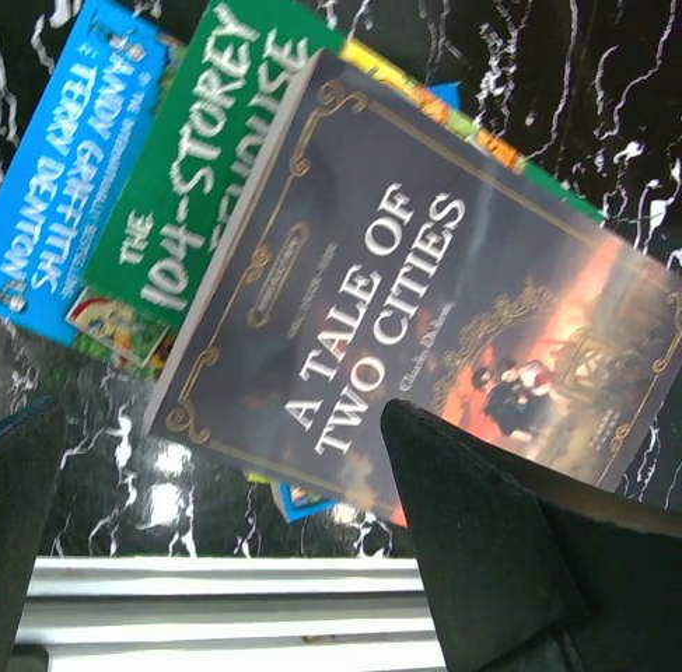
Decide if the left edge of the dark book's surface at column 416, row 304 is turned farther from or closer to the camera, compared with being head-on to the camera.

closer

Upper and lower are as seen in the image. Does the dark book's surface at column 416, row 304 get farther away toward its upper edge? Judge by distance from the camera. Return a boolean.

false

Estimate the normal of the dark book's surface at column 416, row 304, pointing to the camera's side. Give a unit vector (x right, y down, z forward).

x=0.39, y=0.21, z=-0.90

